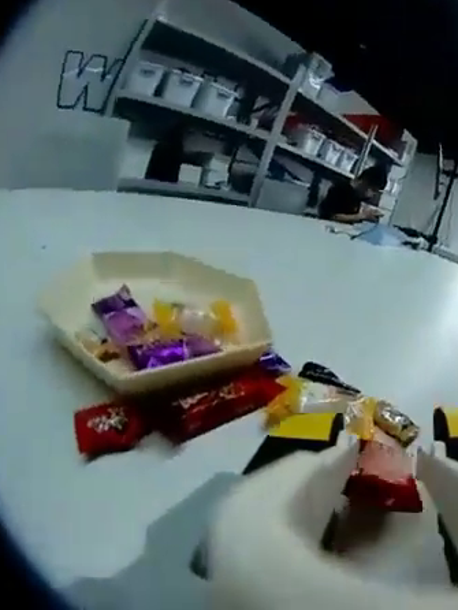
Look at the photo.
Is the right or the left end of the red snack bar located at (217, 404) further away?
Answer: Right
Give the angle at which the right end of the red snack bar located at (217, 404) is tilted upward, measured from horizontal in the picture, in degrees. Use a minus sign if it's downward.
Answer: 23
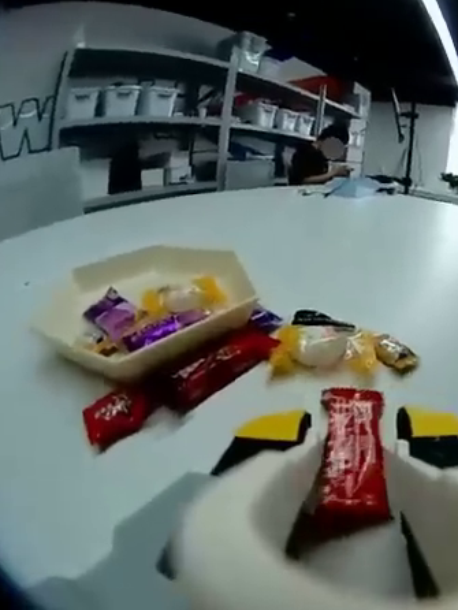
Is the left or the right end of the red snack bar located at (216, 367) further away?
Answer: Right
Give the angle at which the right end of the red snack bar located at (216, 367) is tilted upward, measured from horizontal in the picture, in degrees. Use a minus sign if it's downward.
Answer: 34
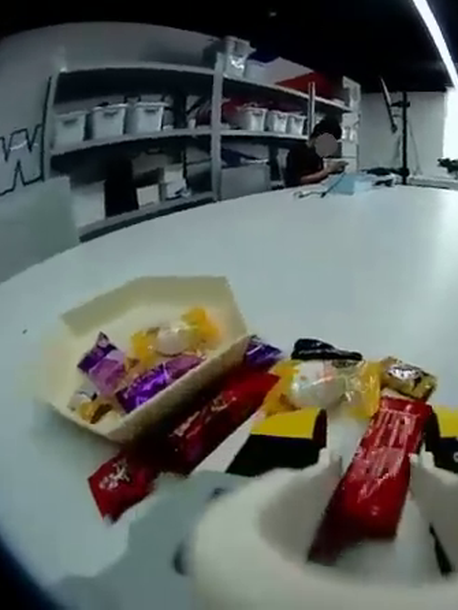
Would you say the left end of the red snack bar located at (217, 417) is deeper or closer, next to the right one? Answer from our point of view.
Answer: Closer
